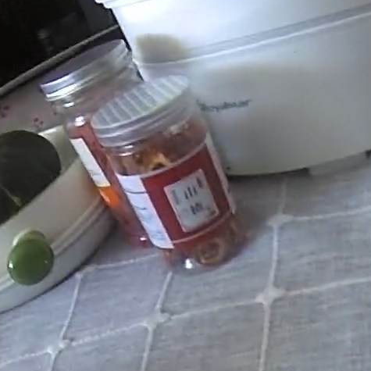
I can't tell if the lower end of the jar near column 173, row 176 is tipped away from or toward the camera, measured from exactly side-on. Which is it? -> Away from the camera.
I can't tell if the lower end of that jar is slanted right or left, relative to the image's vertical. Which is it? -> Right.
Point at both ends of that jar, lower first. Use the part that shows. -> column 212, row 267 and column 135, row 86
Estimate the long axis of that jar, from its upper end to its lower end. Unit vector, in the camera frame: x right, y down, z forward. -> (0.36, 0.84, 0.41)
